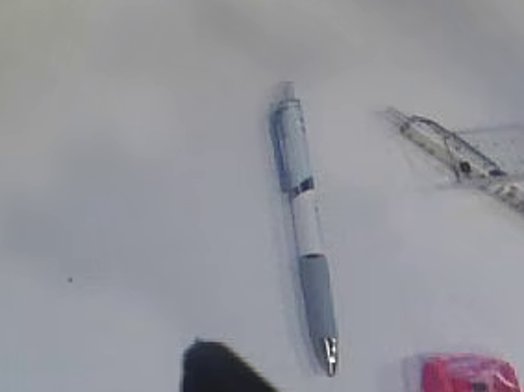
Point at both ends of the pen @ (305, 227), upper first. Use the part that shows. (281, 85) and (331, 374)
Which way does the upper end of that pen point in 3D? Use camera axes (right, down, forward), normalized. (-0.13, -0.93, 0.34)
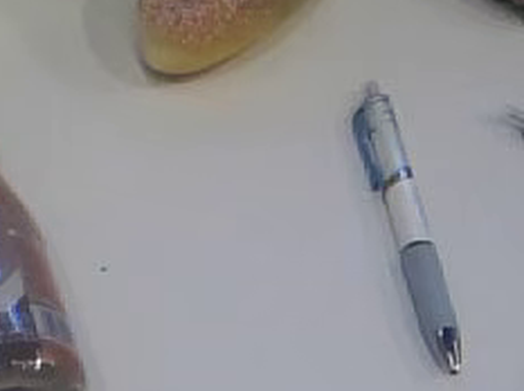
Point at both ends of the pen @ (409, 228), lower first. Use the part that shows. (454, 374) and (364, 86)
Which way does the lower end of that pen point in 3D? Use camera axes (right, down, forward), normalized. (0.15, 0.72, -0.67)
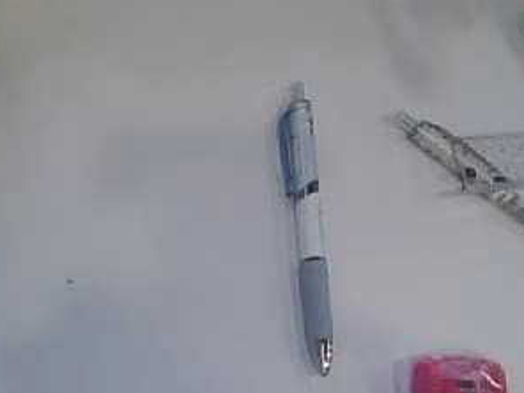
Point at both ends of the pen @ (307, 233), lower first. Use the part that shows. (325, 374) and (290, 85)
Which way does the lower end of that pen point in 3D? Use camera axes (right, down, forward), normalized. (0.12, 0.89, -0.44)
